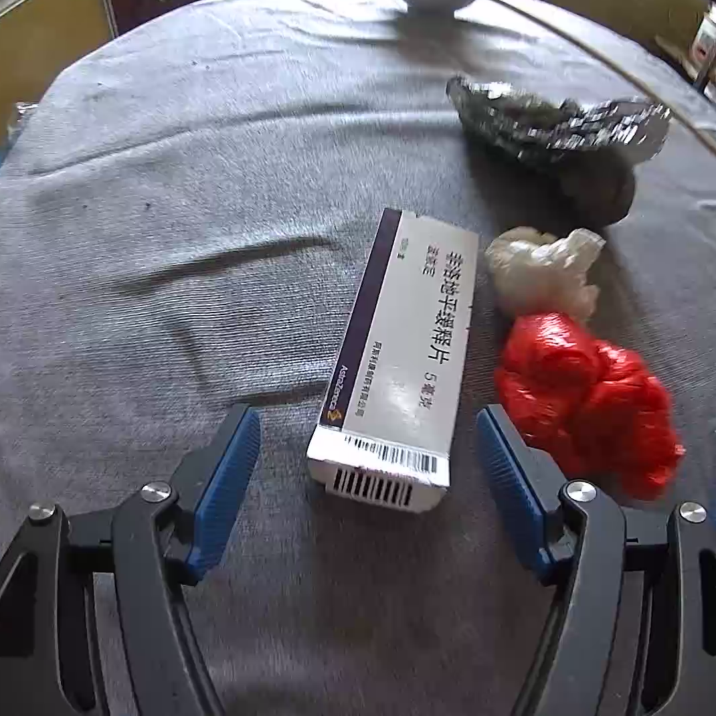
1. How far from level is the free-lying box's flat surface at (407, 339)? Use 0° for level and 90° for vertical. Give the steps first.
Normal (right, down, forward): [0.06, -0.43, -0.90]
Up: [0.04, -0.39, -0.92]
Result: 3 deg
